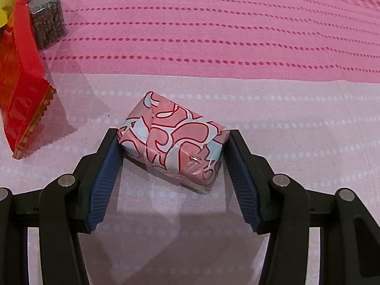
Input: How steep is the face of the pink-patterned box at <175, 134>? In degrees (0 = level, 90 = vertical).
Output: 3 degrees
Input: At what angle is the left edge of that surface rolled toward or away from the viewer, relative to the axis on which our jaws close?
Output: away from the viewer by 1 degree
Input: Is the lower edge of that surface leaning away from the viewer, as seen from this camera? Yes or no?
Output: no
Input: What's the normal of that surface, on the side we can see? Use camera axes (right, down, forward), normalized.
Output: [0.06, -0.33, -0.94]
